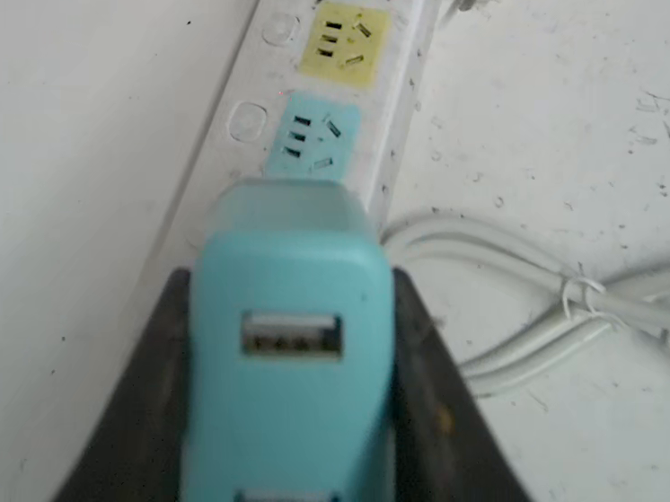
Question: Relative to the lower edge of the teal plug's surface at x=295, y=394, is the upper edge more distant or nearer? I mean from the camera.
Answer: nearer

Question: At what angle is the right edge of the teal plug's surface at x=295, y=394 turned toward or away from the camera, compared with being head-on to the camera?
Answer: 0 degrees

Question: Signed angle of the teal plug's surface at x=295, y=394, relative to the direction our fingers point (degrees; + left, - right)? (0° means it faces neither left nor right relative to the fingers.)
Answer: 2

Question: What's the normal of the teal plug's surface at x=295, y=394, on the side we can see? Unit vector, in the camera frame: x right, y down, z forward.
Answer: (0.05, 0.31, -0.95)

